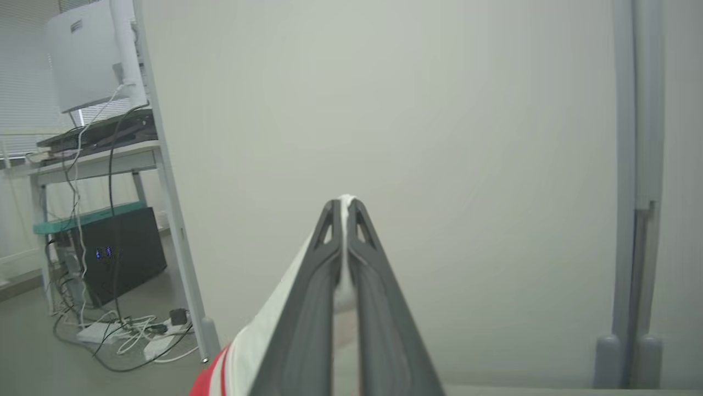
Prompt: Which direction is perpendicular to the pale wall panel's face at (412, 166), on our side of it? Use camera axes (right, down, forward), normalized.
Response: x=-0.23, y=0.23, z=-0.95

